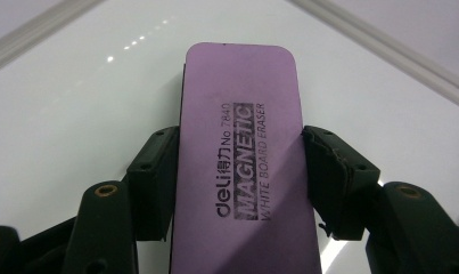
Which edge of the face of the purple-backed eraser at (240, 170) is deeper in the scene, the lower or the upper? The upper edge
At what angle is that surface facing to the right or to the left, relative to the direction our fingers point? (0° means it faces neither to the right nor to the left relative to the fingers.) To the right by 3°
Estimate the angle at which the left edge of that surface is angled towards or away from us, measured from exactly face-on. Towards us by 8°
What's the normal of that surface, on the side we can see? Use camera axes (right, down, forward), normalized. (0.09, -0.38, -0.92)
